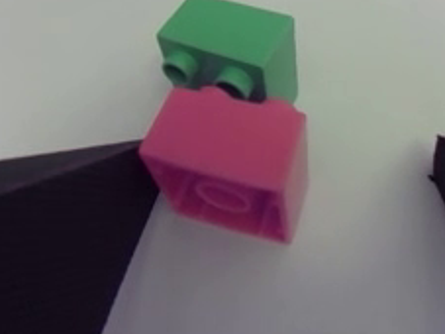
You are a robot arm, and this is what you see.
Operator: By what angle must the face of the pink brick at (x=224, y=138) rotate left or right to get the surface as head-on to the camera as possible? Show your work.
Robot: Normal (right, down, forward): [-0.18, -0.45, -0.87]
Result: Turn it 12° right.
